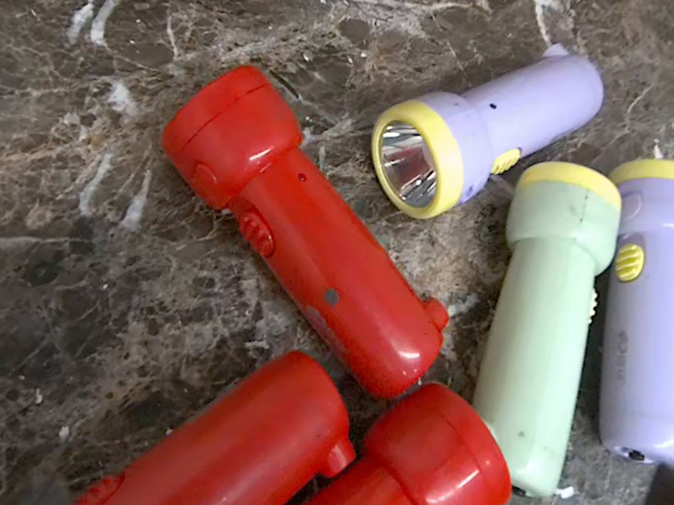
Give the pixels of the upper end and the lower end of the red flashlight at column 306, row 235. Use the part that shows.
column 198, row 92 and column 417, row 380
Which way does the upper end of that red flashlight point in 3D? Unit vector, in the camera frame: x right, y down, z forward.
[-0.63, -0.77, -0.09]
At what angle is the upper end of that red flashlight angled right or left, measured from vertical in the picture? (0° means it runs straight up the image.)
Left by 37 deg.
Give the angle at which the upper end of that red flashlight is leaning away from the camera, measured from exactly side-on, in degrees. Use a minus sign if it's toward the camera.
-2
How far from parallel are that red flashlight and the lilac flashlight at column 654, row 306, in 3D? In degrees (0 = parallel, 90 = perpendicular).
59 deg.
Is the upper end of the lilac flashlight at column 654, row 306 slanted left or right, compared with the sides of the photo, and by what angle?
Right by 4 deg.
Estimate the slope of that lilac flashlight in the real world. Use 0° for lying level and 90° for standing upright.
6 deg.
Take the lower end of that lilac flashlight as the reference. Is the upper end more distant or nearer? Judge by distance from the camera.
More distant.
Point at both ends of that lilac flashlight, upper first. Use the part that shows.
column 665, row 160 and column 643, row 463
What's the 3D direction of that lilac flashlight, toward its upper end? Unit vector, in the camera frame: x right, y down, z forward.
[0.28, -0.92, 0.26]
